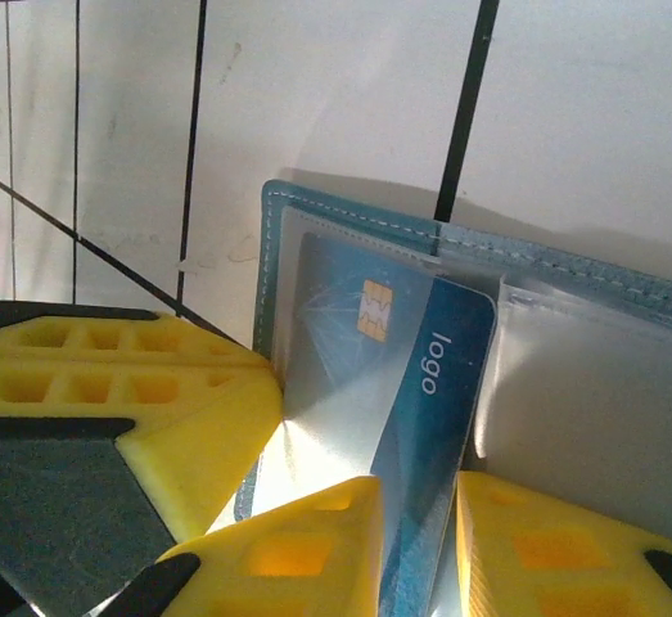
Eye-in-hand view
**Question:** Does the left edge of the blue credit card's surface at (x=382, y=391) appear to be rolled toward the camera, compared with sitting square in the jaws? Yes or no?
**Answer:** no

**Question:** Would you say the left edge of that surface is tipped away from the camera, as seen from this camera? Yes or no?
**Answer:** yes

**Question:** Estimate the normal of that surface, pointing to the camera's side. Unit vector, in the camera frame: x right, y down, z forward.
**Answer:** x=-0.77, y=0.06, z=-0.63

